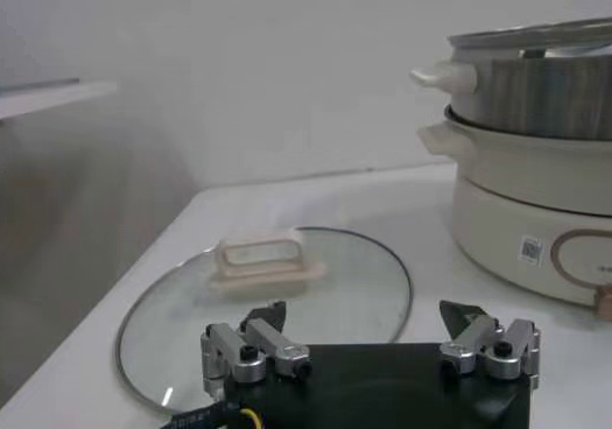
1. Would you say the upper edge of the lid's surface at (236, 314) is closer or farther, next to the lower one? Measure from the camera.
farther
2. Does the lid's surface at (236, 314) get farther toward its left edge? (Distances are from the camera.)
yes
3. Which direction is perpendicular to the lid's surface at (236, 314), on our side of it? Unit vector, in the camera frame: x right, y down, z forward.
x=-0.15, y=-0.90, z=-0.41
